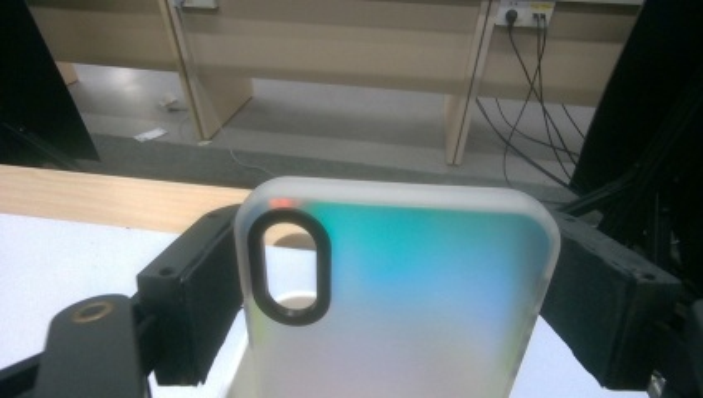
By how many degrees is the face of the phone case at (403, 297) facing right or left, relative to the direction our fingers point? Left by 1 degree.
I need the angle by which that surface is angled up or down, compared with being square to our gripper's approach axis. Down by 5 degrees.
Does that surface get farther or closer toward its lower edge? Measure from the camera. Farther.
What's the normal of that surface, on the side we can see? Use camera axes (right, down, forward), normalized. [-0.02, 0.39, -0.92]
